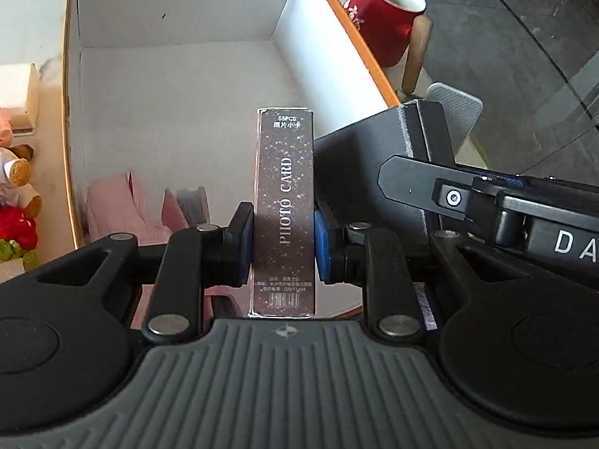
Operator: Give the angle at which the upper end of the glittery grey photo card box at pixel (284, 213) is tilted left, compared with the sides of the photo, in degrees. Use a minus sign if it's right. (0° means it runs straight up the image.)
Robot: -1
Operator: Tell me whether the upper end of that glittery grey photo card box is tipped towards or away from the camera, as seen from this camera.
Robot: away
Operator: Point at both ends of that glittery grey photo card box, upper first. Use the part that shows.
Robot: (286, 108) and (281, 317)
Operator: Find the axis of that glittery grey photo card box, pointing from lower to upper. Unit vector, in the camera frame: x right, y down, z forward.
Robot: x=0.01, y=-0.98, z=0.19
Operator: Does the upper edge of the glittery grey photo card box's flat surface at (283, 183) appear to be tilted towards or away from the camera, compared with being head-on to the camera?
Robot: away
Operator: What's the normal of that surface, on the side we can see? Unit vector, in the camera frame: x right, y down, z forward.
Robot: x=0.03, y=-0.21, z=-0.98
